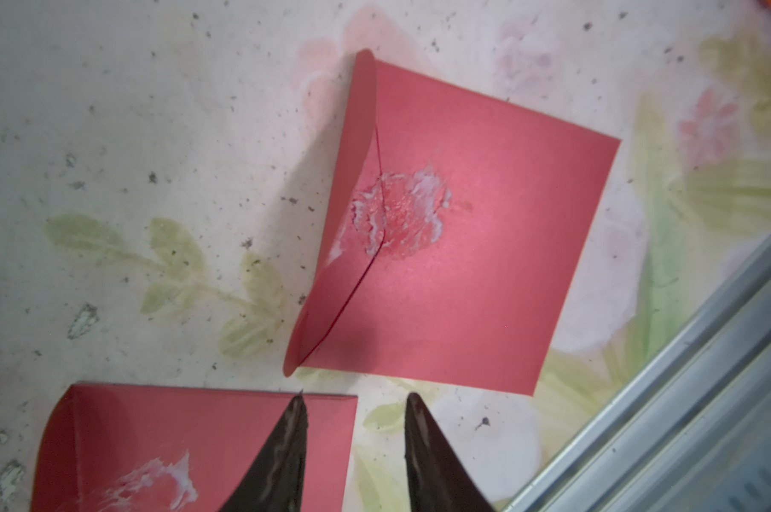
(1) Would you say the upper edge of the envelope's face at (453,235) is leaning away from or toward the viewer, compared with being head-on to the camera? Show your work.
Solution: Normal (right, down, forward): (0.22, 0.23, -0.95)
Result: toward
